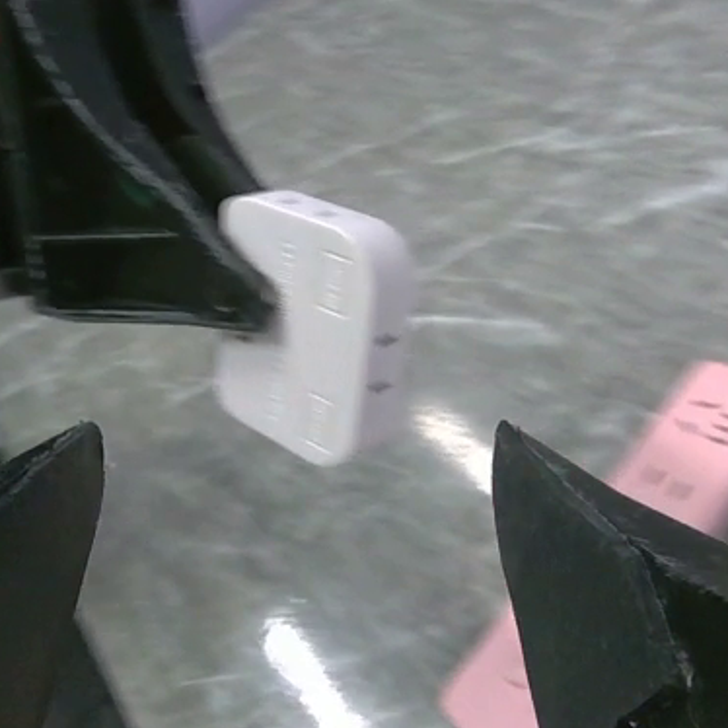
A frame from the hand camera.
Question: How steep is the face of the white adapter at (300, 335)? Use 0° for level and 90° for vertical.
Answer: 46°.

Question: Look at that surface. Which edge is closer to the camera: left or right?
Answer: Right.

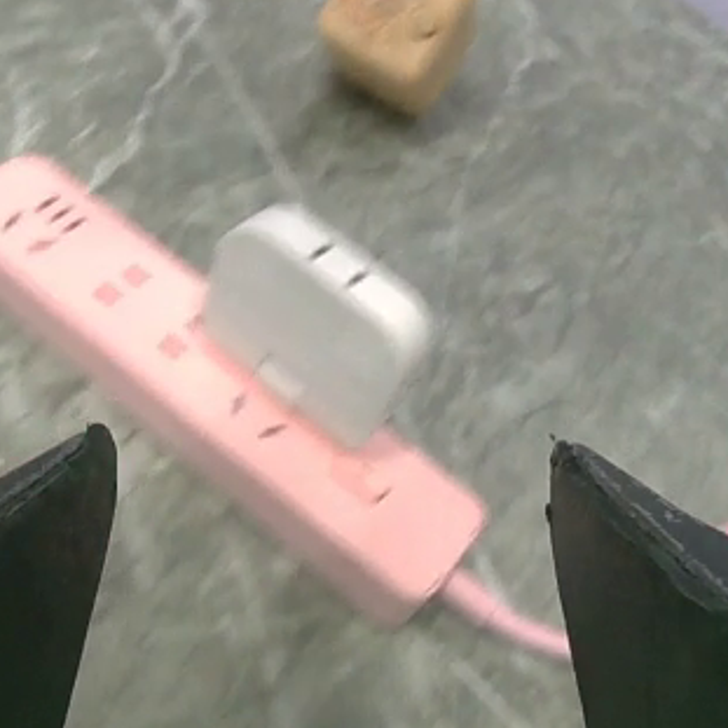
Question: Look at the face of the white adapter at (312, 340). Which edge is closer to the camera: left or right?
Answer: Right.

